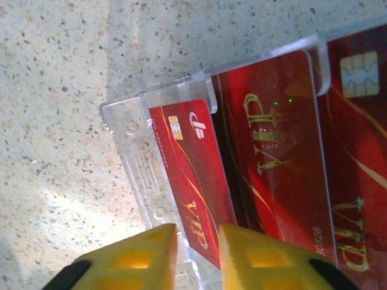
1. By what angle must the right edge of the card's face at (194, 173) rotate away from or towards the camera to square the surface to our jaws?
turn it away from the camera by 52°
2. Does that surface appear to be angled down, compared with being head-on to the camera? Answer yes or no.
yes
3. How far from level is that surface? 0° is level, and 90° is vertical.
59°
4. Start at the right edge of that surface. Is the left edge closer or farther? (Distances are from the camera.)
farther
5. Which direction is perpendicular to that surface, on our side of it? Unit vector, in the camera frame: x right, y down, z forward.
(-0.79, 0.34, -0.51)
